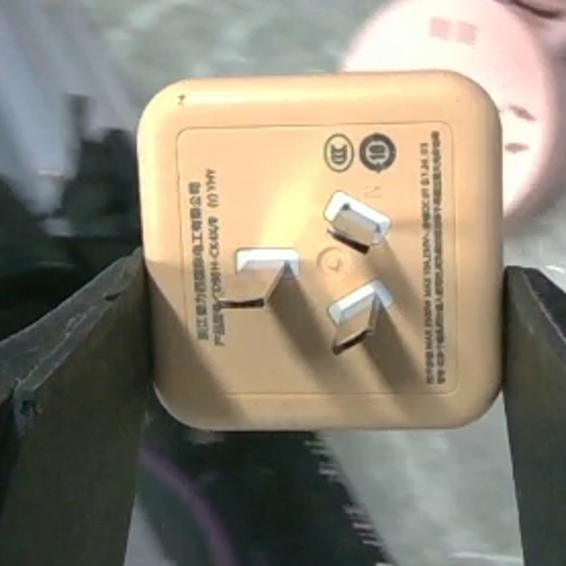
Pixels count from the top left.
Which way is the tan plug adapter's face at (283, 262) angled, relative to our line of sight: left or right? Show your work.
Normal (right, down, forward): (-0.15, 0.21, -0.96)
Result: left
